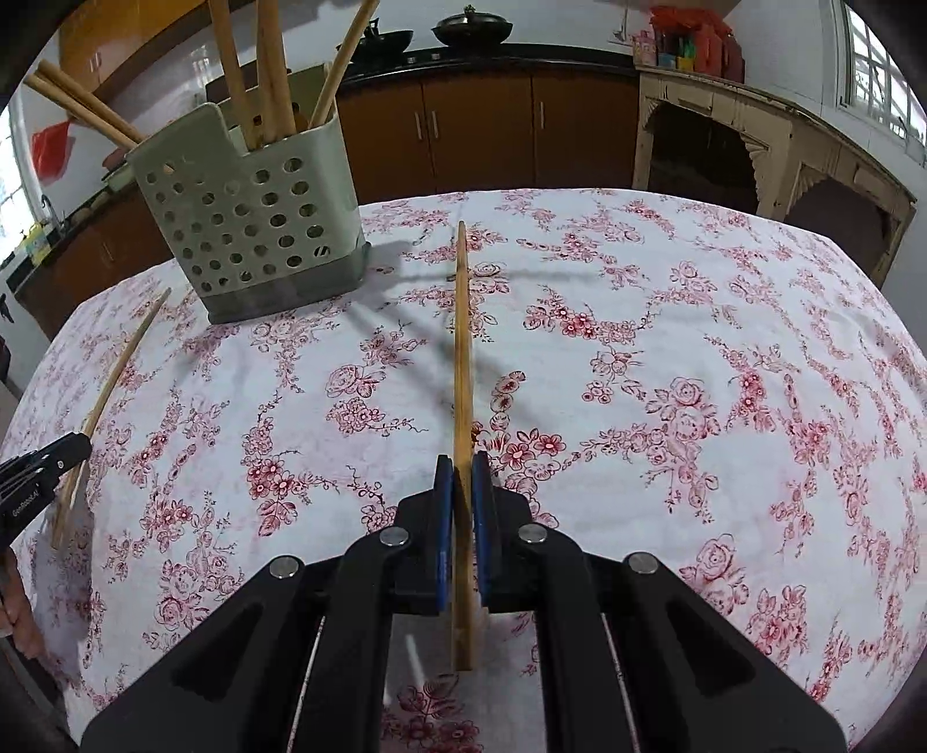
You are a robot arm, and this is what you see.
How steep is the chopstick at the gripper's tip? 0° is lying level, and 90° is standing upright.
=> 1 deg
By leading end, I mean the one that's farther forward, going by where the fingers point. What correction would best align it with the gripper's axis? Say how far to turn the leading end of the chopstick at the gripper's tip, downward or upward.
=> Turn it downward by 36 deg
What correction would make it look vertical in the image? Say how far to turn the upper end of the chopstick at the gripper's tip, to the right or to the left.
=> 0 deg
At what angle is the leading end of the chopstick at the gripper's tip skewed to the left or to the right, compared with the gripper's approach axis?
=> 0 deg
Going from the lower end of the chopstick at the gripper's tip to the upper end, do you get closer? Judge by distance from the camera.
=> No
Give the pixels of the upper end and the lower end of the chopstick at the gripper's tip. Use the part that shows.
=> (462, 221) and (463, 670)
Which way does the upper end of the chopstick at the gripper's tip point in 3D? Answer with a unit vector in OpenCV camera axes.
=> x=0.00, y=-0.78, z=0.63
